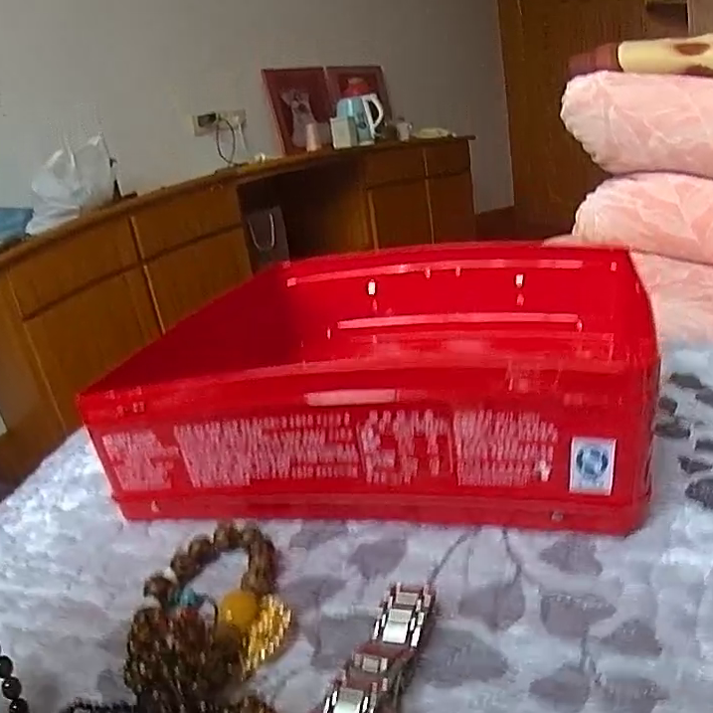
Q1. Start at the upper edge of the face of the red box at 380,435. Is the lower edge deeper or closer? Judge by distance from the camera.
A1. Deeper.

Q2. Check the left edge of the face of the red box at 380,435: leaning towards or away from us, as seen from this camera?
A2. Away.

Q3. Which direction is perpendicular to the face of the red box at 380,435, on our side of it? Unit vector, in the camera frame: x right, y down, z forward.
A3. x=-0.32, y=0.36, z=-0.88

